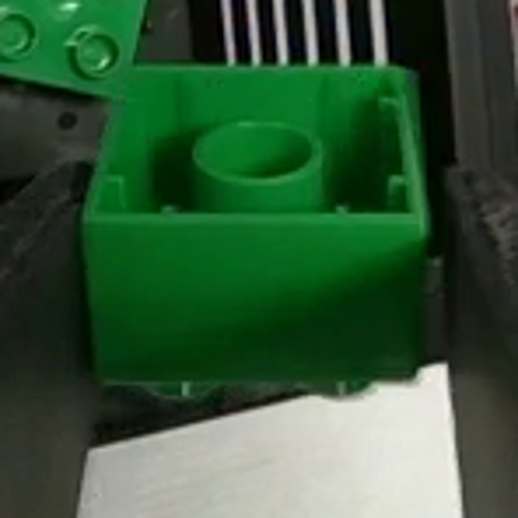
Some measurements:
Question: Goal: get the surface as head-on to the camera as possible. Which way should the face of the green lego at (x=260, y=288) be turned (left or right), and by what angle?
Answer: turn it right by 3 deg

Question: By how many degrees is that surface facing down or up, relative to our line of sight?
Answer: down by 31 deg

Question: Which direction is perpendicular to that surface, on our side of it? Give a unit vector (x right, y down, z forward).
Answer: x=-0.04, y=0.50, z=-0.87

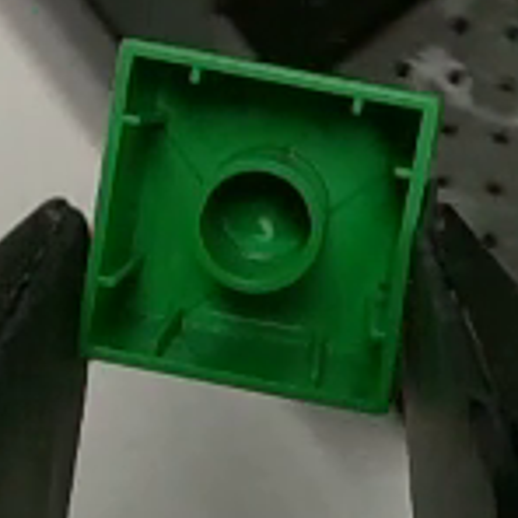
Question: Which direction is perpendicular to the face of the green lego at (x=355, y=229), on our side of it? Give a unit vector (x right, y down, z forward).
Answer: x=-0.06, y=0.01, z=-1.00

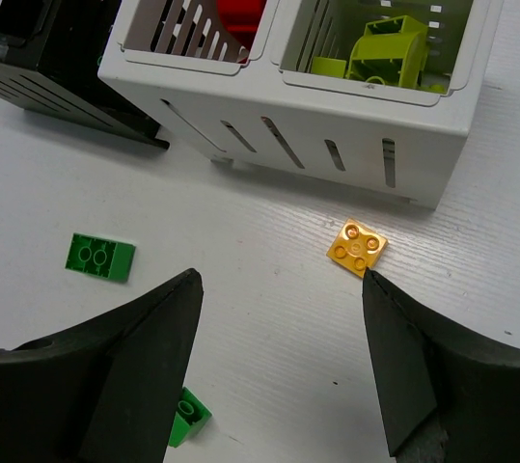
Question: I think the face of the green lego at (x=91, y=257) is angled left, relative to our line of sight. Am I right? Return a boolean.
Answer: true

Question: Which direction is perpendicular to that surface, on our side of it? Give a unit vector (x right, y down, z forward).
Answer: x=-0.29, y=-0.17, z=-0.94

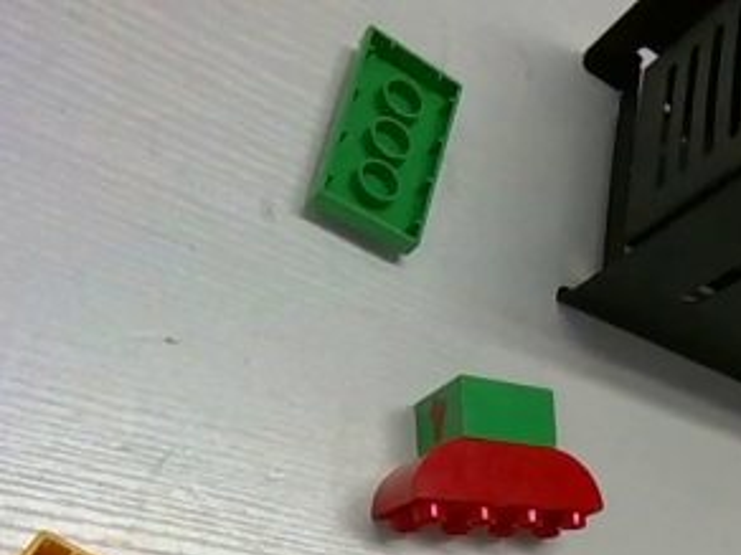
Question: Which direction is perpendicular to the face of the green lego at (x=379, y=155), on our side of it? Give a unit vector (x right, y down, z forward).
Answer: x=0.39, y=-0.36, z=-0.85

